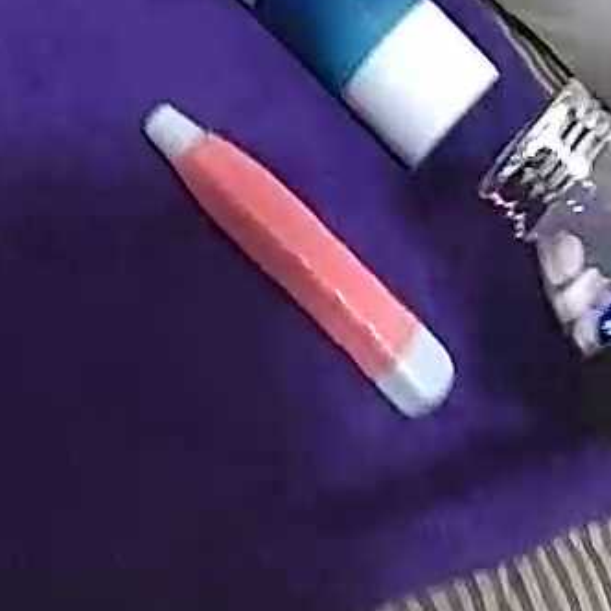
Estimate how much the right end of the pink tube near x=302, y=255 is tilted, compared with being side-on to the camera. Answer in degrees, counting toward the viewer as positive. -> -3
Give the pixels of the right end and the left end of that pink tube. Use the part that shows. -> x=443, y=402 and x=153, y=115
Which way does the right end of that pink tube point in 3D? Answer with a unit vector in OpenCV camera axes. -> x=0.72, y=0.69, z=0.07
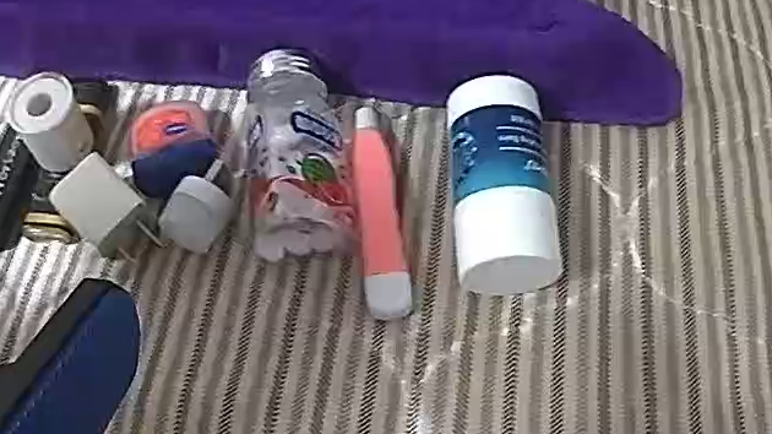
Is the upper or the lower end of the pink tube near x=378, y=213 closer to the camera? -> lower
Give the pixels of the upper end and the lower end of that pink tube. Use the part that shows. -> x=367, y=107 and x=390, y=319
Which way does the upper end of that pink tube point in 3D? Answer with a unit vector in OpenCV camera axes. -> x=-0.10, y=-0.87, z=0.49
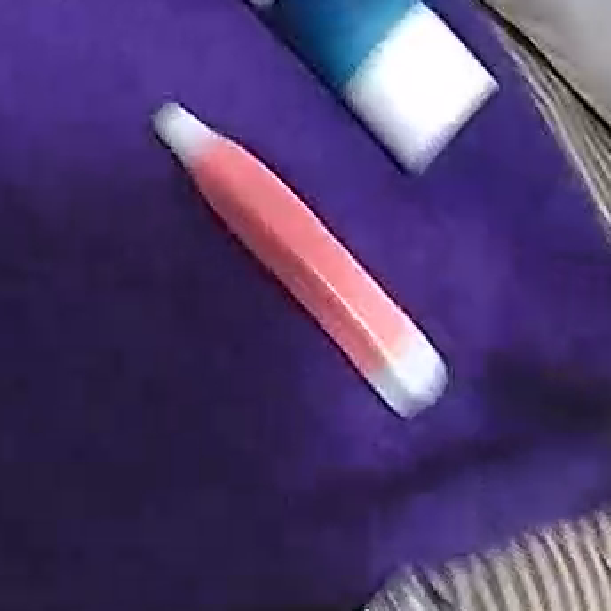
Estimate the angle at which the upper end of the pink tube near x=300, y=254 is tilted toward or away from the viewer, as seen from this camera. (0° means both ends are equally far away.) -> 1° toward
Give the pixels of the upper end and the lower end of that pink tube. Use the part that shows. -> x=159, y=111 and x=432, y=404
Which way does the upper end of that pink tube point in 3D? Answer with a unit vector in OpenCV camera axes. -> x=-0.71, y=-0.71, z=-0.05
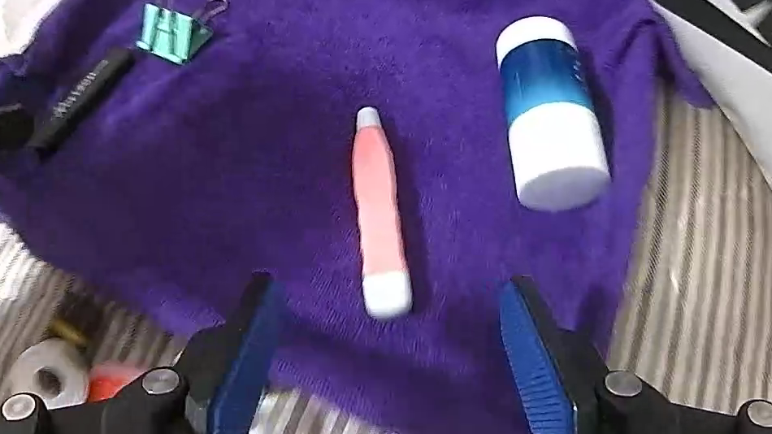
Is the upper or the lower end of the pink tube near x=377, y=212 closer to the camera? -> lower
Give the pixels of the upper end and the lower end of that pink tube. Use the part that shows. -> x=366, y=107 and x=390, y=318
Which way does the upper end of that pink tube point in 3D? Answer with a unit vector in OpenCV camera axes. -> x=-0.11, y=-0.90, z=0.43
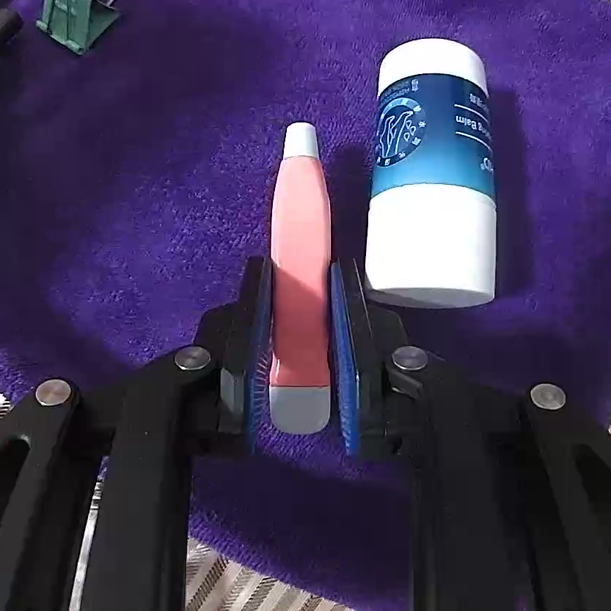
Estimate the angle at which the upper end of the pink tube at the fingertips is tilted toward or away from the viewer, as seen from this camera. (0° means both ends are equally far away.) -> 5° away
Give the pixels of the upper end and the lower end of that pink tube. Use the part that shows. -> x=301, y=123 and x=298, y=433
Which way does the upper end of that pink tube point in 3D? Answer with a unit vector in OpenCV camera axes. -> x=0.01, y=-1.00, z=0.02
